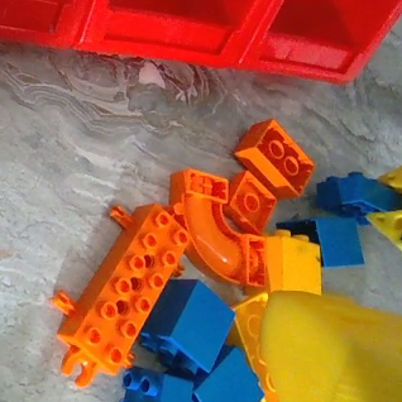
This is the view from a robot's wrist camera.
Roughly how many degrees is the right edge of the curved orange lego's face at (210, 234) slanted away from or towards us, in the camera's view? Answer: away from us by 35 degrees
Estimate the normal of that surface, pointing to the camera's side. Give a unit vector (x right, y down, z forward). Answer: (0.55, -0.03, -0.83)
